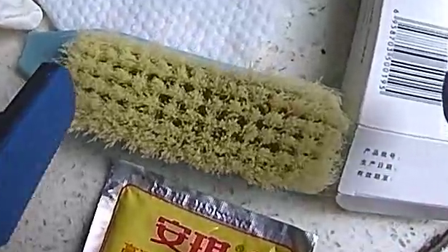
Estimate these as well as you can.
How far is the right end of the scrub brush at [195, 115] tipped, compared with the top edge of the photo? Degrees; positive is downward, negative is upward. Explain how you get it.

Ends: right [343, 150]; left [52, 65]
Result: 16

